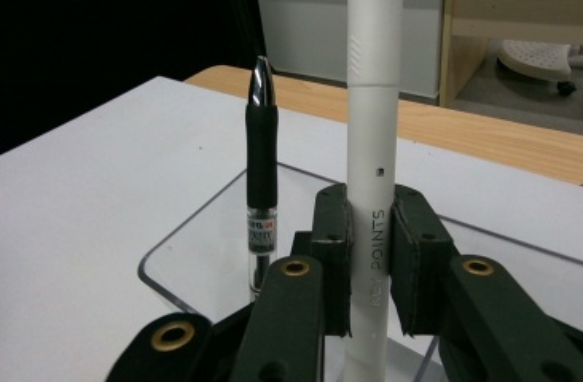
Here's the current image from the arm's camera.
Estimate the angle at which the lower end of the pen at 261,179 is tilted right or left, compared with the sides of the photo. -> 0 degrees
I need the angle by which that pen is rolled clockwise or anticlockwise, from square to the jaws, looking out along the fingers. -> 3 degrees clockwise
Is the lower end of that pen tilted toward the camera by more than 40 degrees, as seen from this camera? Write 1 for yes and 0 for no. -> 0
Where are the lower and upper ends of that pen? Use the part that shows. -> 262,299 and 261,56
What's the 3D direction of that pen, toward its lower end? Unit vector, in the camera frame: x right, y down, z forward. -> (-0.02, 0.95, 0.32)
